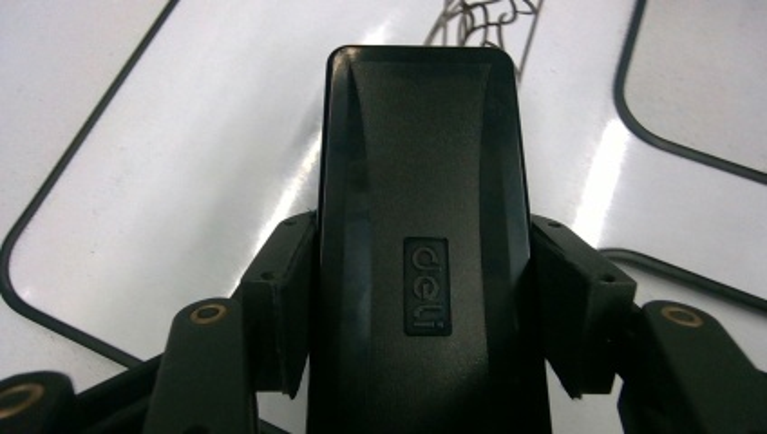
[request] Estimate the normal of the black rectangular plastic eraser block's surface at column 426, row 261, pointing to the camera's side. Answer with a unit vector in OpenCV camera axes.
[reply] x=0.03, y=-0.31, z=-0.95
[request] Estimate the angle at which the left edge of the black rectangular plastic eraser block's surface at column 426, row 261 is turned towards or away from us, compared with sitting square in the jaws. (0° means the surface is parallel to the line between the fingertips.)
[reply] towards by 2 degrees
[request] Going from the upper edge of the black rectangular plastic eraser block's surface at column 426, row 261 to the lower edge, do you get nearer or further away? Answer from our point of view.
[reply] nearer
